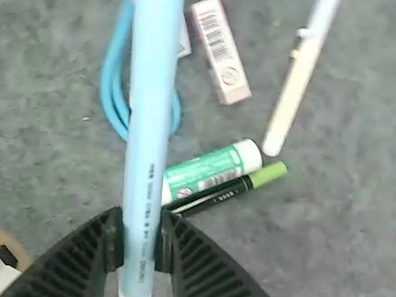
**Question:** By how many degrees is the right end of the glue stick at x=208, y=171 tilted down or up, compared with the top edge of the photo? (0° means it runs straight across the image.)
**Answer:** up by 22°

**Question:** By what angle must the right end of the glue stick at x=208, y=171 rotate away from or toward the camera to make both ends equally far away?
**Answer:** turn it toward the camera by 16°

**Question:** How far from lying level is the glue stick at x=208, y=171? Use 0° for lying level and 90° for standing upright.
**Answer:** 2°

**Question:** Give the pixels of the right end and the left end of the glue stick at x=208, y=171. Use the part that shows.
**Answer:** x=259, y=150 and x=157, y=192

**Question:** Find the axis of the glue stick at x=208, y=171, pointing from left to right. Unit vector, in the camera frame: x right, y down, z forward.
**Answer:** (0.90, -0.35, 0.27)

